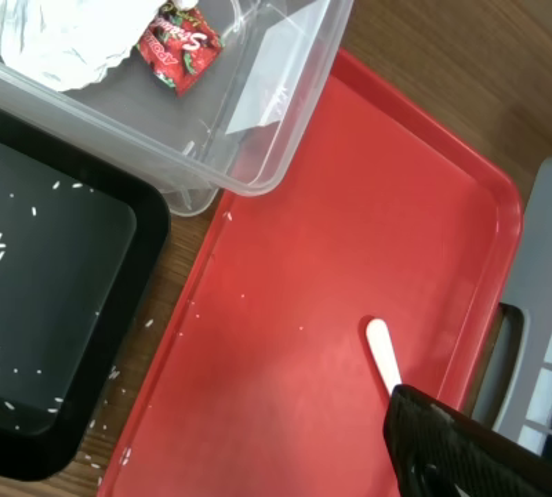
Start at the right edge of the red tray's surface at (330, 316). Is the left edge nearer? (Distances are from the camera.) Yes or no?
Yes.
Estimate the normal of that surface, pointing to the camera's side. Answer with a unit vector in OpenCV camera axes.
[0.54, 0.03, -0.84]
